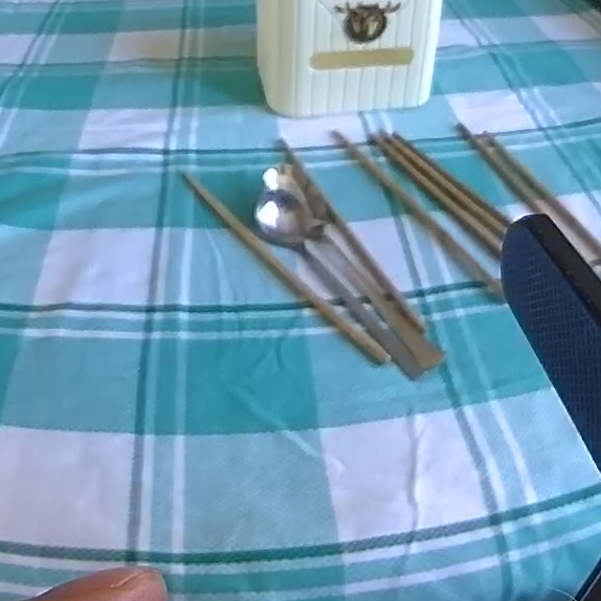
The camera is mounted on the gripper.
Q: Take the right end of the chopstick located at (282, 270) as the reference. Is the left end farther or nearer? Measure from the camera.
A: farther
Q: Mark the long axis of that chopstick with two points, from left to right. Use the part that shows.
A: (182, 173) and (384, 364)
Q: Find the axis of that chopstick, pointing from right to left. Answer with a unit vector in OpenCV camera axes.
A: [-0.62, -0.61, 0.49]
